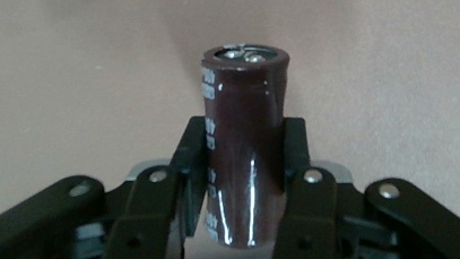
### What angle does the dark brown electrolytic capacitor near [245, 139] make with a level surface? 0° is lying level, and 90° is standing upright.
0°.

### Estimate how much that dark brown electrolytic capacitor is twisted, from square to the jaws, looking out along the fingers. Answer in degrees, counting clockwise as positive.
0

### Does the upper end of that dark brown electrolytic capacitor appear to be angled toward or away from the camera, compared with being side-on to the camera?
Toward.

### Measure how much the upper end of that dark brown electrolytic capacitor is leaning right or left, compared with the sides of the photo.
1° left.

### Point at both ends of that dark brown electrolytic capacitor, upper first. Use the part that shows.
[243, 44] and [247, 247]

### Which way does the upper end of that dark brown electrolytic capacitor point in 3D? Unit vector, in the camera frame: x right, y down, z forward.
x=-0.03, y=-0.92, z=-0.39

